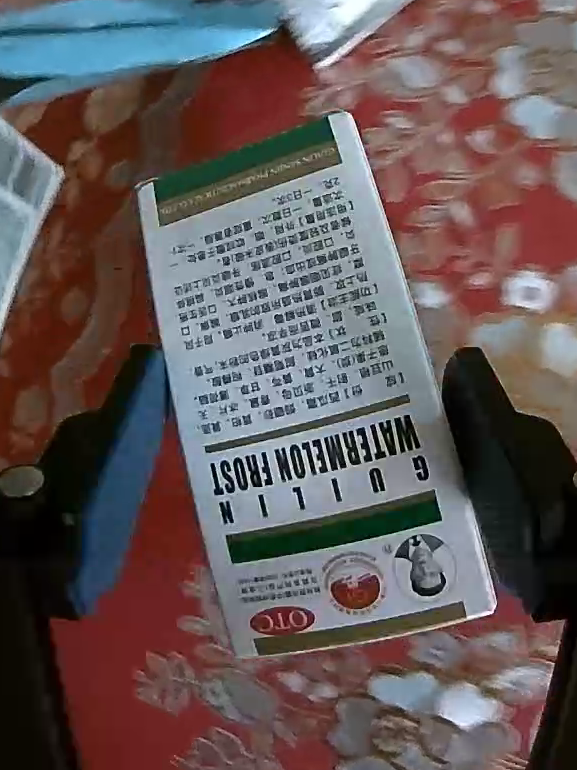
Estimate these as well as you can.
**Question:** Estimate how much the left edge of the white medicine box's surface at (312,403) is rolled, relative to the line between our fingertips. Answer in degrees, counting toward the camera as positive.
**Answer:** -15

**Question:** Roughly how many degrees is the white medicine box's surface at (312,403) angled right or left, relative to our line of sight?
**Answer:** 13° left

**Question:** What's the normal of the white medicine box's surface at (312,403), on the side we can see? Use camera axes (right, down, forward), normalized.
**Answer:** (-0.26, -0.09, -0.96)

